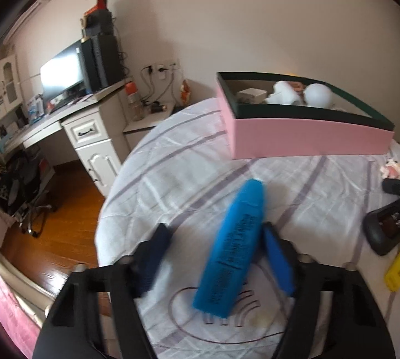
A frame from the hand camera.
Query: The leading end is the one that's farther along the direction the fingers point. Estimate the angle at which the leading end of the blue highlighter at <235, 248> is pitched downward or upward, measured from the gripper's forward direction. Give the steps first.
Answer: Ends: upper <257, 180>; lower <208, 313>
Axis, lower to upper (right, down, forward): x=0.42, y=-0.68, z=0.60
Fingers: x=0.07, y=-0.25, z=0.97
Result: 33° up
